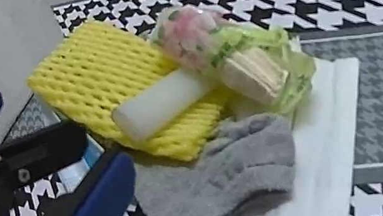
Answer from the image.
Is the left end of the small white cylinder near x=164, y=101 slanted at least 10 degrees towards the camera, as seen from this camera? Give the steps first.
Ends: left x=120, y=131; right x=209, y=72
Axis, right to left (right, down, forward): x=-0.69, y=0.50, z=-0.52
Result: yes

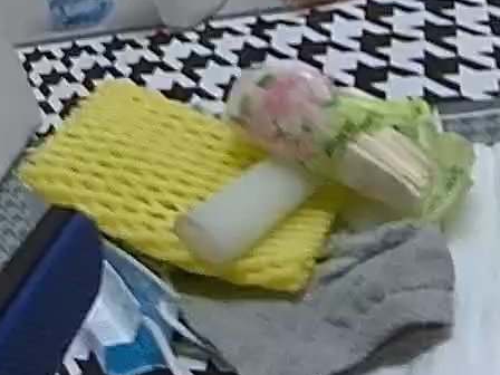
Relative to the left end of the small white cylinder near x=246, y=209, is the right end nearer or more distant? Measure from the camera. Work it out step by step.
Ends: right x=304, y=165; left x=189, y=253
Axis, left to right (right, down, forward): x=0.63, y=-0.47, z=0.61
Result: more distant

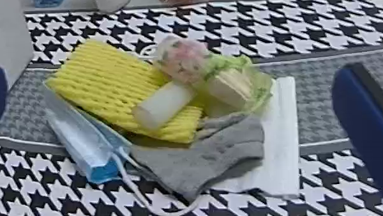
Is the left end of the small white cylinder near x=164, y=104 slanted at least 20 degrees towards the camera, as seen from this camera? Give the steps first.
Ends: left x=139, y=123; right x=189, y=84
Axis, right to left (right, down, forward): x=-0.50, y=0.46, z=-0.73
Result: yes

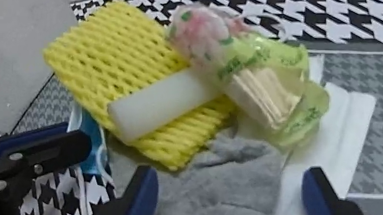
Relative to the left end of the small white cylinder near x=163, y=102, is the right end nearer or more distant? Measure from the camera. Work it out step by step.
Ends: right x=214, y=77; left x=113, y=127
Axis, left to right (right, down, forward): x=0.81, y=-0.42, z=0.40
Result: more distant

